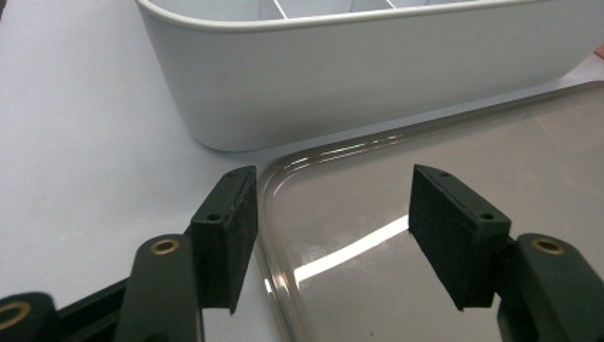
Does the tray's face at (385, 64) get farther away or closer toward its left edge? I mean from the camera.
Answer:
Closer.
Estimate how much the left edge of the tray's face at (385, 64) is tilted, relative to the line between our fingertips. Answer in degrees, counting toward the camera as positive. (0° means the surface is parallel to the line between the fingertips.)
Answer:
20
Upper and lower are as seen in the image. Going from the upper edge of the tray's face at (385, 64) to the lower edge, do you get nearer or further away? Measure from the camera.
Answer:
Further away.
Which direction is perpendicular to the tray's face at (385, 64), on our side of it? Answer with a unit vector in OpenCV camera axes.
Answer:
x=0.35, y=0.84, z=-0.42
